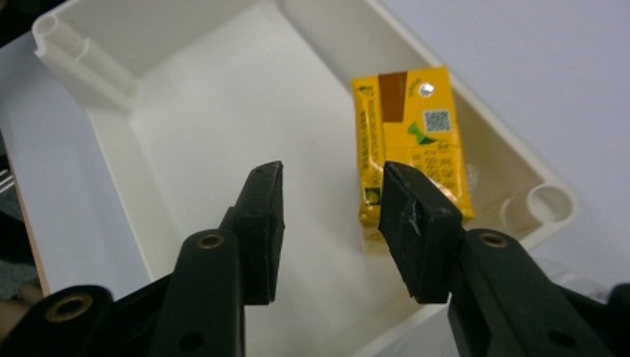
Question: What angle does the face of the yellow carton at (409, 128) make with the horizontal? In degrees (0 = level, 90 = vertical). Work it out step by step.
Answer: Normal (right, down, forward): [-0.23, -0.27, -0.93]
Up: [-0.17, -0.33, -0.93]
Result: 4 degrees

